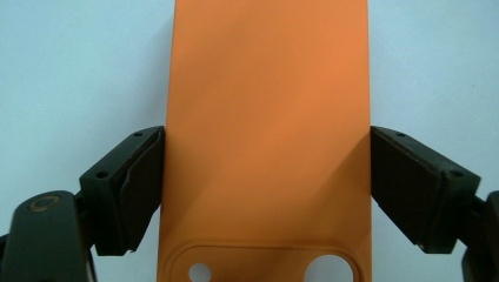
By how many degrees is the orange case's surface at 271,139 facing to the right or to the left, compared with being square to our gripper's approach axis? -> 2 degrees right.
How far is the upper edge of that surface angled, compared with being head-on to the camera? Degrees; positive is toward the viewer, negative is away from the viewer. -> -7
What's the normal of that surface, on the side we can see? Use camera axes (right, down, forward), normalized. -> (0.03, -0.11, -0.99)
